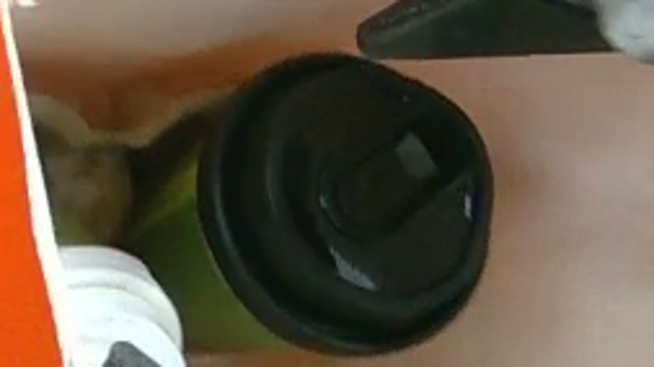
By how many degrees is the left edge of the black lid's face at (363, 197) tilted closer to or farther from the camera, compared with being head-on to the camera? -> Closer to the camera by 24°
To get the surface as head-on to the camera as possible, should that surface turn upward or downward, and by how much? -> Turn it downward by 3°
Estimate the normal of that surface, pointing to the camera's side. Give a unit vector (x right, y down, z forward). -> x=0.38, y=-0.06, z=-0.92
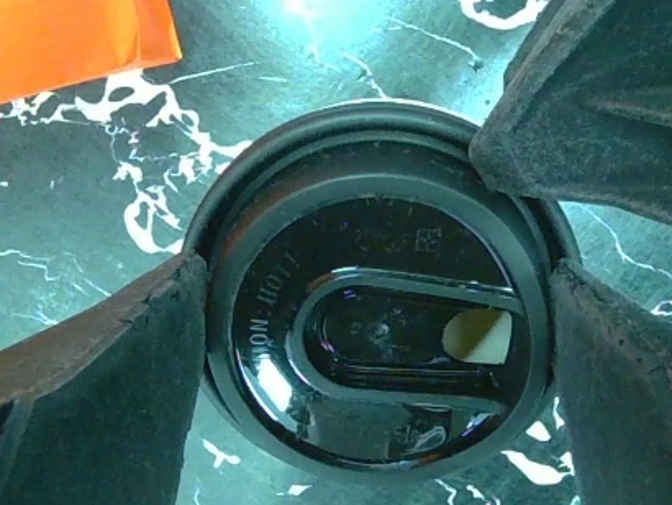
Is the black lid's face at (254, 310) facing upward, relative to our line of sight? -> No
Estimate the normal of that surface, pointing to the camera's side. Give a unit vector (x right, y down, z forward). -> x=-0.05, y=0.31, z=-0.95
